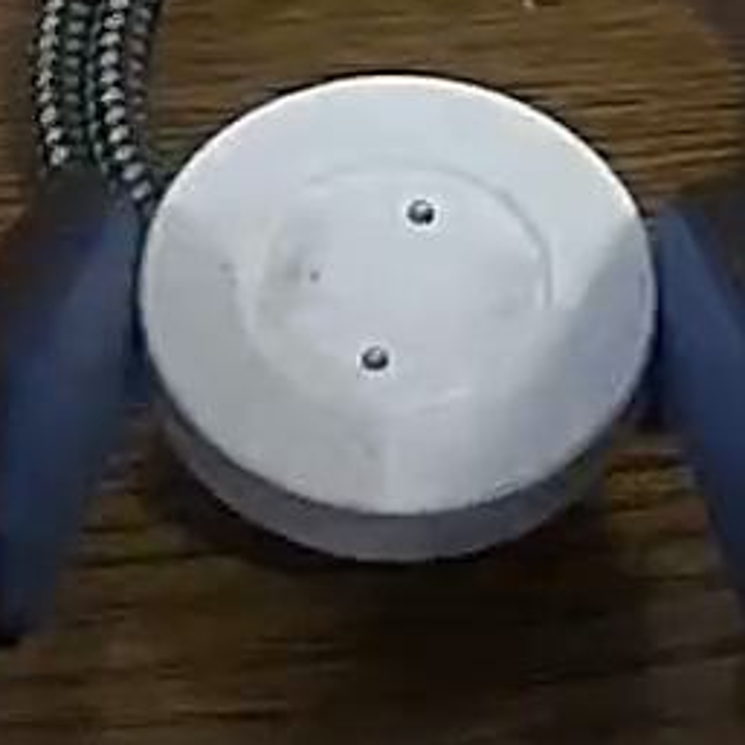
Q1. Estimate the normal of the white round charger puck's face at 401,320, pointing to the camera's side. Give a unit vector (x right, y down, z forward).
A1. x=-0.06, y=-0.48, z=-0.88

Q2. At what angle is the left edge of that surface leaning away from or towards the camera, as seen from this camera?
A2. away by 3°

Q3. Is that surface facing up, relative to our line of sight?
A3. yes

